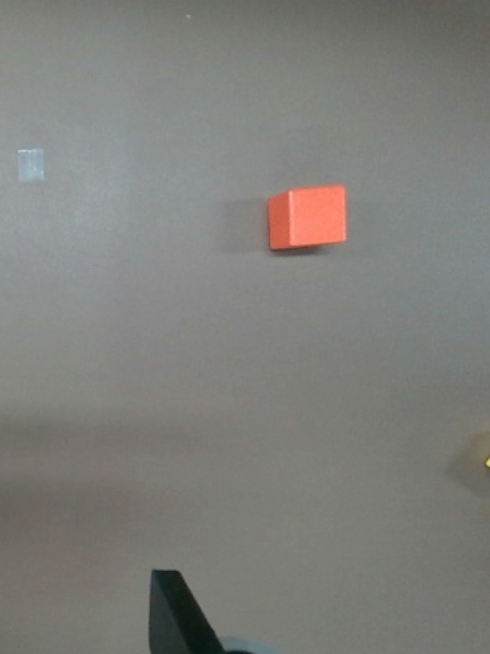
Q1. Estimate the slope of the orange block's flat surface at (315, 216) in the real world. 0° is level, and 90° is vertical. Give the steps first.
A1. Normal (right, down, forward): [0.30, 0.10, -0.95]
Up: [0.33, 0.06, -0.94]
Result: 3 degrees

